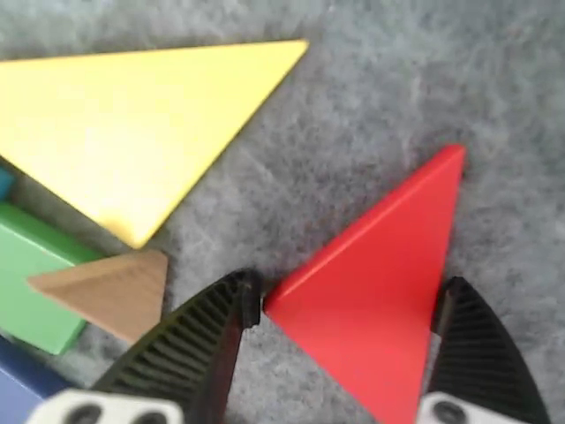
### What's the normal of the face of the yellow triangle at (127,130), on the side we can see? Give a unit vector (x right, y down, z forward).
(0.01, 0.31, -0.95)

